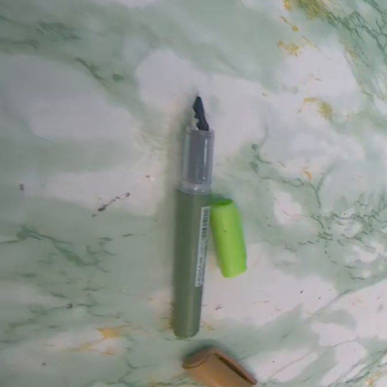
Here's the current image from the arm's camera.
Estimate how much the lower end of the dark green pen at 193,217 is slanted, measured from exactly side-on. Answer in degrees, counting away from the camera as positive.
18
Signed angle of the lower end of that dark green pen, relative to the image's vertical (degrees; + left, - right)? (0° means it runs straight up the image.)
4
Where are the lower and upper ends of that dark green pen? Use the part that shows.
185,338 and 201,96
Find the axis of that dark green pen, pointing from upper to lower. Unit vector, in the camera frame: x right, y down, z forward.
x=-0.07, y=0.96, z=0.26
